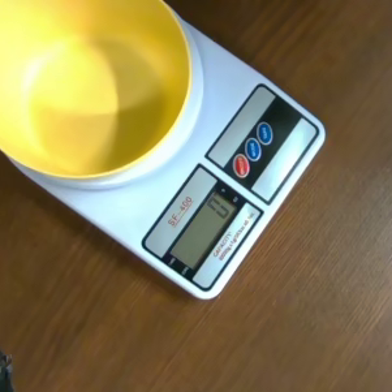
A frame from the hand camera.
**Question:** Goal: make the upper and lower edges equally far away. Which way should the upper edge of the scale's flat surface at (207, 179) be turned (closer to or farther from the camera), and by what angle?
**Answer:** Turn it 12° closer to the camera.

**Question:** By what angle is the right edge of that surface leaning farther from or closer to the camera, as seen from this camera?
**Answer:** 7° farther.

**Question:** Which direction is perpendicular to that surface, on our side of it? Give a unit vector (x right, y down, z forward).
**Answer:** x=0.10, y=-0.16, z=-0.98

